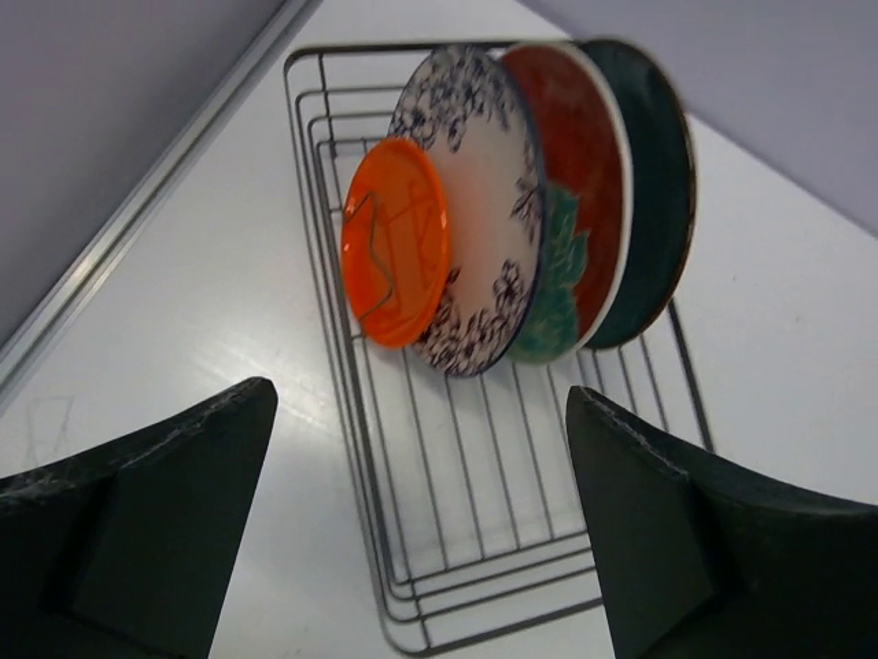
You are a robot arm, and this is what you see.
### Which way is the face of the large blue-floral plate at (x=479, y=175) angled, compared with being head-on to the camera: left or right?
left

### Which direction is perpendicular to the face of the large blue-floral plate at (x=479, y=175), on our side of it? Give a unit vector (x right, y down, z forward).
(-0.87, 0.17, -0.46)

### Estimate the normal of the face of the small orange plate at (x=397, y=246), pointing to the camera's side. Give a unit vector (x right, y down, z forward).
(-0.81, 0.06, -0.59)

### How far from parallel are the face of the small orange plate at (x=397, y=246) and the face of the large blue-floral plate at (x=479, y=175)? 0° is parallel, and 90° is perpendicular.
10 degrees

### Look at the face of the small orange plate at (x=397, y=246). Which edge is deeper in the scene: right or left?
left

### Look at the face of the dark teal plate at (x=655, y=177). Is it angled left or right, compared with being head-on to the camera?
left

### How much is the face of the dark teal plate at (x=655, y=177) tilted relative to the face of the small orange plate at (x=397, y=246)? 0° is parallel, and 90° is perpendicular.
7 degrees

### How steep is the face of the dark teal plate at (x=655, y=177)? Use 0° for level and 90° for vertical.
74 degrees

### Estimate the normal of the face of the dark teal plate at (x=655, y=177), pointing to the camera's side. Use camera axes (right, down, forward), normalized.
(-0.87, 0.10, -0.49)

